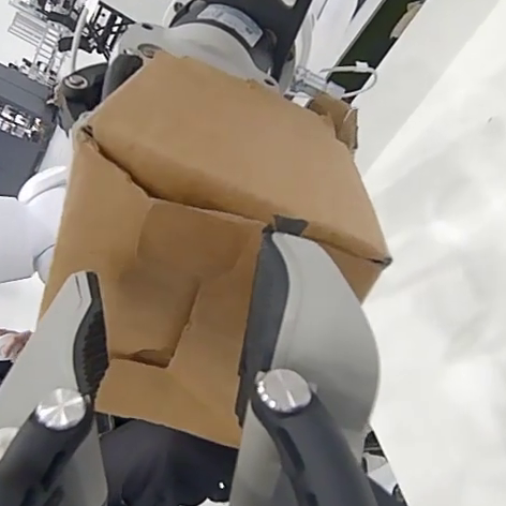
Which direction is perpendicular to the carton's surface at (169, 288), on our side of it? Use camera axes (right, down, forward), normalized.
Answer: (0.06, 0.44, -0.90)
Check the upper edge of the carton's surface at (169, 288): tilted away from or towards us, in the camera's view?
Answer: towards us
